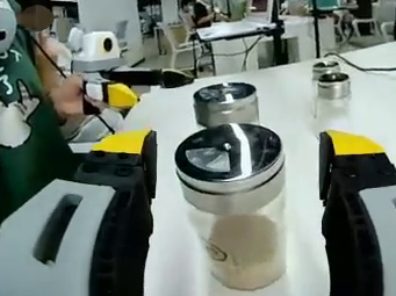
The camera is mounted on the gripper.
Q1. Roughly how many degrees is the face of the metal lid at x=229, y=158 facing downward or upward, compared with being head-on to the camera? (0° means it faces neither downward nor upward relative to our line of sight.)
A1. 52° upward

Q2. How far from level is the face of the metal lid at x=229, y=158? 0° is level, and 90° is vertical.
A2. 4°

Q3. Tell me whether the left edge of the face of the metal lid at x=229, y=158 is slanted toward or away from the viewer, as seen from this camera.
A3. away from the viewer

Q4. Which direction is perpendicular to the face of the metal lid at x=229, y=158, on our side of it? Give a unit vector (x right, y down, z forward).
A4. x=-0.16, y=-0.81, z=-0.56

